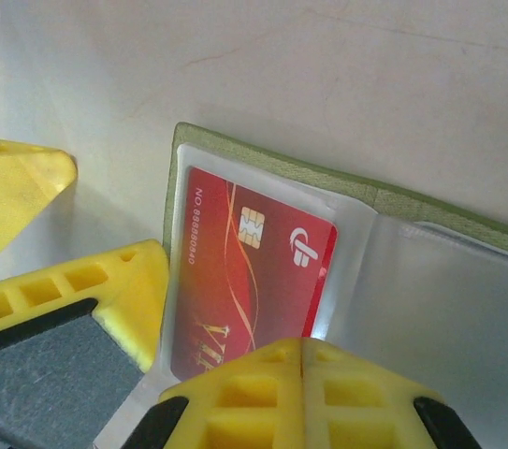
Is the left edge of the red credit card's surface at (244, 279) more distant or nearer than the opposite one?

More distant

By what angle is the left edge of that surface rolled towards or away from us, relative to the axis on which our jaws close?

33 degrees away from us

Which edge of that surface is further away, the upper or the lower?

The lower edge

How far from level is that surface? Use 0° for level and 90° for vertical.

1 degree

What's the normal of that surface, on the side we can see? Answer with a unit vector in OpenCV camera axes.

x=-0.65, y=0.17, z=-0.74

